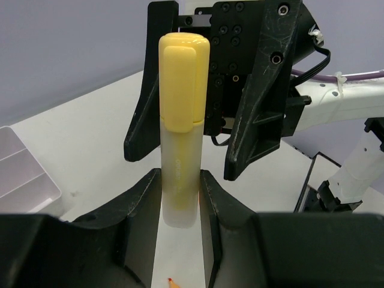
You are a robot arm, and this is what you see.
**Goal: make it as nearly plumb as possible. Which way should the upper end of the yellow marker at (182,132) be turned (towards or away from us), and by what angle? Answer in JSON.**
{"turn": "towards", "degrees": 11}

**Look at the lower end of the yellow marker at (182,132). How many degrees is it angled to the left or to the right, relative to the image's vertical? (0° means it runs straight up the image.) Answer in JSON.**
{"direction": "left", "degrees": 1}

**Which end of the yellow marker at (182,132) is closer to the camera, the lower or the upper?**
the upper end

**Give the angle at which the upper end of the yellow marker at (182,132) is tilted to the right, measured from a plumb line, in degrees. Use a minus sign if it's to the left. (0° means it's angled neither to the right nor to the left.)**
-17

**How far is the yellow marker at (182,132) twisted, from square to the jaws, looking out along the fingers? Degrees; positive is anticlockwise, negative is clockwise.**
-2

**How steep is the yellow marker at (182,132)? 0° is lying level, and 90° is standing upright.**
70°

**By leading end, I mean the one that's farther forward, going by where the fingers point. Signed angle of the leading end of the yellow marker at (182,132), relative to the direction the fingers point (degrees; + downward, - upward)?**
-72

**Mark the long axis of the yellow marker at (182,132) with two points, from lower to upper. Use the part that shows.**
(180,227) and (184,32)

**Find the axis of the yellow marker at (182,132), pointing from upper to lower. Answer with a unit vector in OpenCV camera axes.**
[-0.04, 0.85, 0.52]

